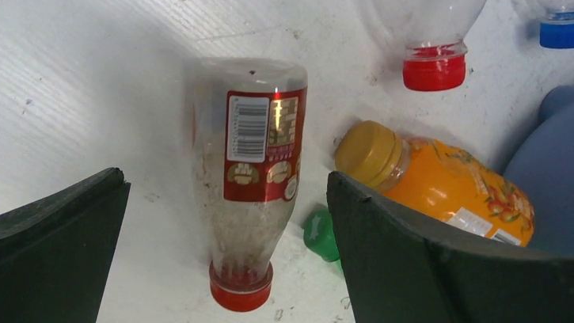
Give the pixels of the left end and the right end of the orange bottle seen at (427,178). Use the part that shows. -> (342,139) and (537,227)
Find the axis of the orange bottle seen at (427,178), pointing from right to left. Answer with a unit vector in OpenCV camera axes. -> x=-0.90, y=-0.41, z=-0.12
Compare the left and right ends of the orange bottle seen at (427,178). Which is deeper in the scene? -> the right end
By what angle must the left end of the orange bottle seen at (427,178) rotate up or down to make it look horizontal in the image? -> turn it 24 degrees down
